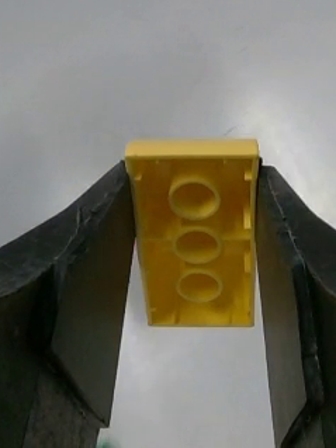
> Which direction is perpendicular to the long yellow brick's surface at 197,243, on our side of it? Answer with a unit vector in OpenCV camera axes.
[-0.09, 0.65, -0.76]
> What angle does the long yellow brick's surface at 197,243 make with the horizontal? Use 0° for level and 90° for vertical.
54 deg
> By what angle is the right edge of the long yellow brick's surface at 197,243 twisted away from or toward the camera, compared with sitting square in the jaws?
1 deg toward the camera
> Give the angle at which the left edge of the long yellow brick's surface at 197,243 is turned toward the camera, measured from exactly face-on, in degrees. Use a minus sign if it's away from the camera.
-4
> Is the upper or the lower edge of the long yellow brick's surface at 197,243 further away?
The lower edge
